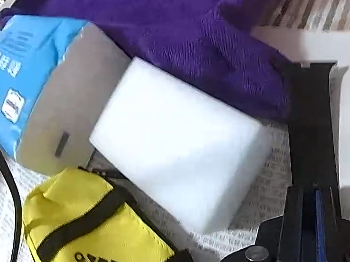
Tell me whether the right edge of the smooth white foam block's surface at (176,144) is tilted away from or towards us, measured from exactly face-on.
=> Towards
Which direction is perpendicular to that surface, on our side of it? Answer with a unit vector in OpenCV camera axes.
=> (-0.49, -0.25, -0.84)
